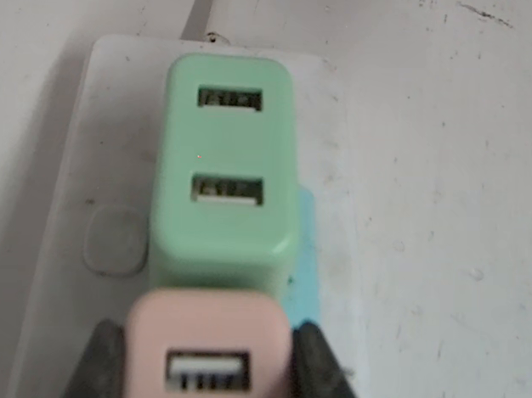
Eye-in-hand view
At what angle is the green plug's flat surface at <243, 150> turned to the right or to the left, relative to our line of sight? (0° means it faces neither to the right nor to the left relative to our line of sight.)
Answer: 5 degrees right
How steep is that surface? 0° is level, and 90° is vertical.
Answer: 2 degrees
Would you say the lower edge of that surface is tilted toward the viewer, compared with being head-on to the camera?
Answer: Yes
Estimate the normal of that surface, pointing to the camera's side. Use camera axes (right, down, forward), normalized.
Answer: [0.12, -0.42, -0.90]
